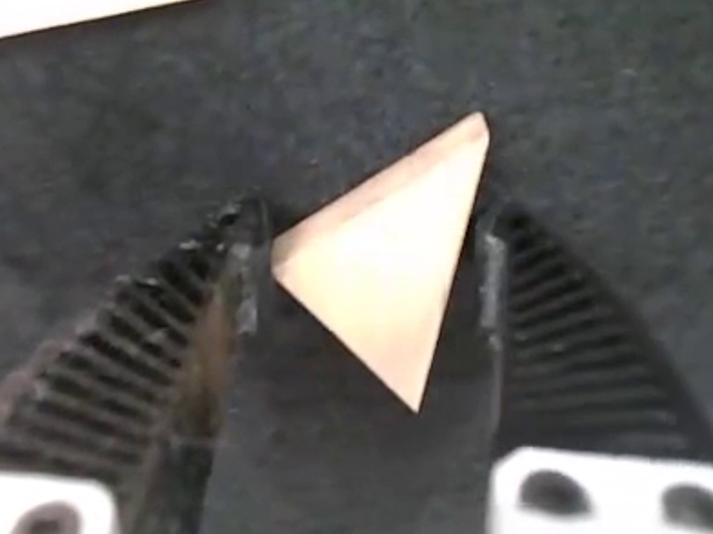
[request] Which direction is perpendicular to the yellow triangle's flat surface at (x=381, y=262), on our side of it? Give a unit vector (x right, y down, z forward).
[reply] (0.05, 0.53, -0.84)
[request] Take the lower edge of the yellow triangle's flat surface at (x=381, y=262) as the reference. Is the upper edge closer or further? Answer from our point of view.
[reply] closer
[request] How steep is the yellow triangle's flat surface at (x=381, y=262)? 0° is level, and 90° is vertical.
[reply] 6 deg
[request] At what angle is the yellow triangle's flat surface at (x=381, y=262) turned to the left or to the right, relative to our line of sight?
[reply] to the right by 5 deg
